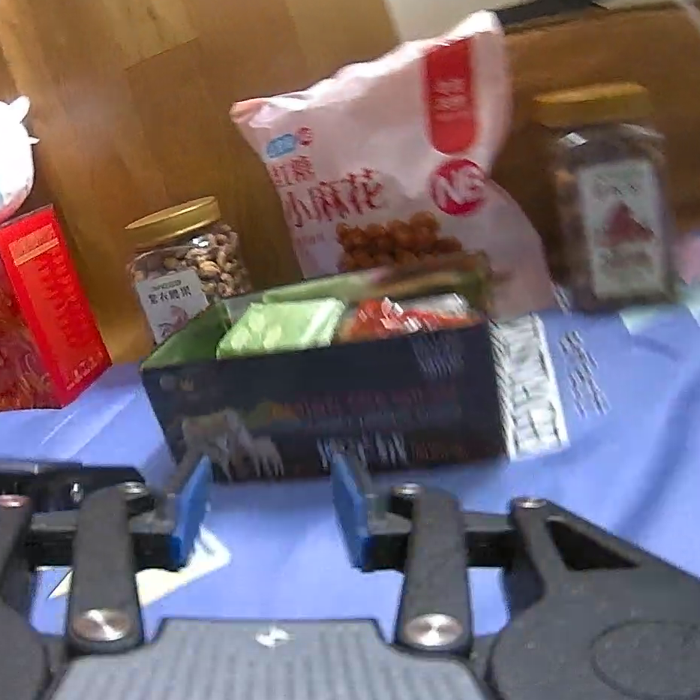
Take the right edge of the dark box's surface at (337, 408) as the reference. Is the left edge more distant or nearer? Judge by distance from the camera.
More distant.
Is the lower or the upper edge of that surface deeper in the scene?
Lower.
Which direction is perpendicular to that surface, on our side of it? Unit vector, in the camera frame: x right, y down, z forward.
(-0.23, 0.40, -0.89)
